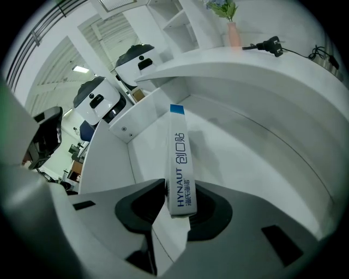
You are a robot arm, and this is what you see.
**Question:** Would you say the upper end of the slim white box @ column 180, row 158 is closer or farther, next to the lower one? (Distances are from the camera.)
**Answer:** Farther

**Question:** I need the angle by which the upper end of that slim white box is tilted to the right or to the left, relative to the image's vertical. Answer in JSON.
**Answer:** {"direction": "left", "degrees": 3}

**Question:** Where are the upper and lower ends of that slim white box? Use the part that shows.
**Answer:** column 177, row 103 and column 182, row 217

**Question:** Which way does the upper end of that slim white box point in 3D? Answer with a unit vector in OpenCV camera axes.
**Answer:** x=-0.01, y=-0.83, z=0.55

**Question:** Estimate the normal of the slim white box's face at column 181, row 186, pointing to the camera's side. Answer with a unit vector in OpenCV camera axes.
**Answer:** x=0.09, y=-0.57, z=-0.81

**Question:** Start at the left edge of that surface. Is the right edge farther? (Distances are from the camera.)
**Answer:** Yes

